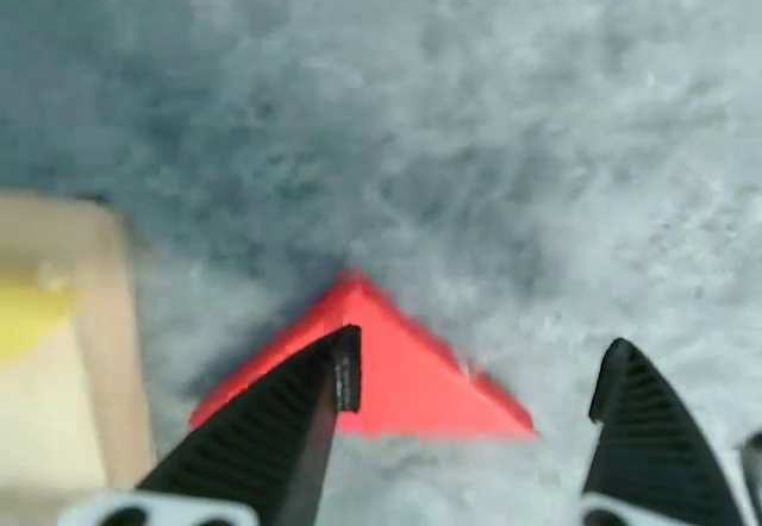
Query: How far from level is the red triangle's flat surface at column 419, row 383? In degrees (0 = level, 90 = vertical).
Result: 1 degree.
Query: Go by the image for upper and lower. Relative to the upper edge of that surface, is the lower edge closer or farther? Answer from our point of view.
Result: Farther.
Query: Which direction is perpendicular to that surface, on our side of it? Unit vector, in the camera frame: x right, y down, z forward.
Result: [-0.03, 0.52, -0.85]
